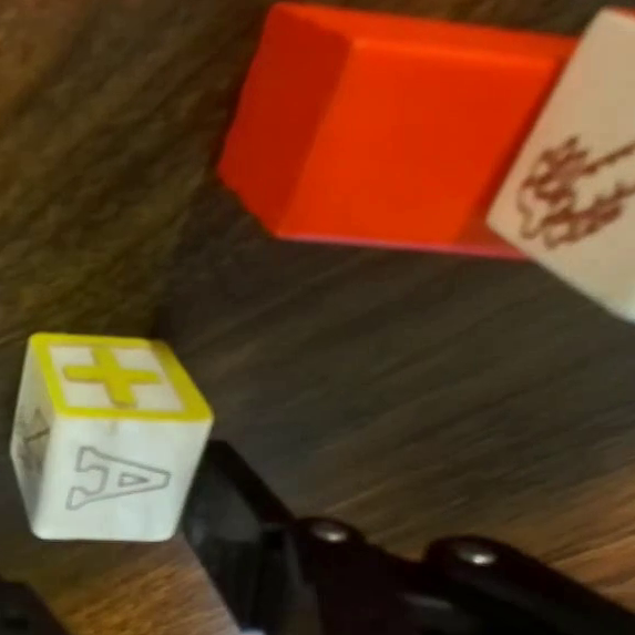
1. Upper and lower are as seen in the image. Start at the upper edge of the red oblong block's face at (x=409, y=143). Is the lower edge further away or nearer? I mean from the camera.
Further away.
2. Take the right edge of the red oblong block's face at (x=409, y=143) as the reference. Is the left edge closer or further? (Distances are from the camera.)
Closer.
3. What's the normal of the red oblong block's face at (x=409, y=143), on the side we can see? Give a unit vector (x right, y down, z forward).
x=0.40, y=0.51, z=-0.76
